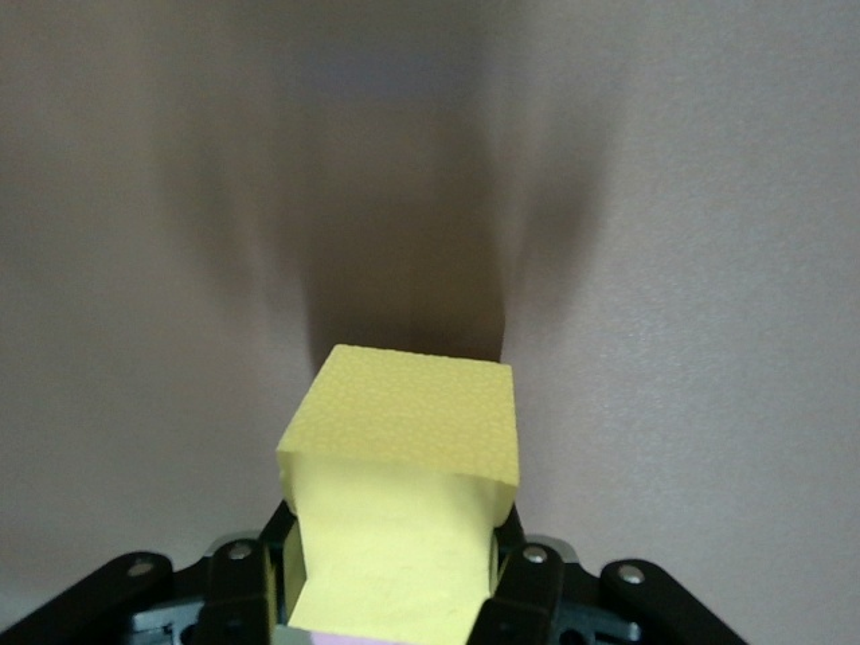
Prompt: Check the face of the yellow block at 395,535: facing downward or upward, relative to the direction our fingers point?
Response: downward

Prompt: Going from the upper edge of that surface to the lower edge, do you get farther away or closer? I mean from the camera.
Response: farther away

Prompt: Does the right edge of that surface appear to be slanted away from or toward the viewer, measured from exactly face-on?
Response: toward the viewer

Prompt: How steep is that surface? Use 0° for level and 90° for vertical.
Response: 7°

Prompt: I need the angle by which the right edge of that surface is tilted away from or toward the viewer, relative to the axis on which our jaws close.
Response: 5° toward the viewer

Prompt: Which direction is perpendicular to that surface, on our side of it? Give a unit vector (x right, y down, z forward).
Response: (-0.09, 0.38, -0.92)

